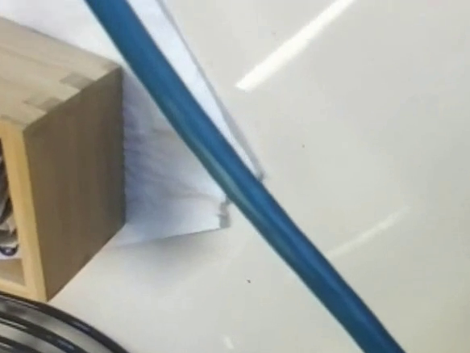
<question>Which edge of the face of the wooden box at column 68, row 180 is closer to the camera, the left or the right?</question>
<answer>Left</answer>
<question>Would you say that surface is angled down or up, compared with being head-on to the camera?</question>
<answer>Down</answer>
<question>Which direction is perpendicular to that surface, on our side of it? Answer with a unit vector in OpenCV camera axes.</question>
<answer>(0.91, 0.32, -0.26)</answer>
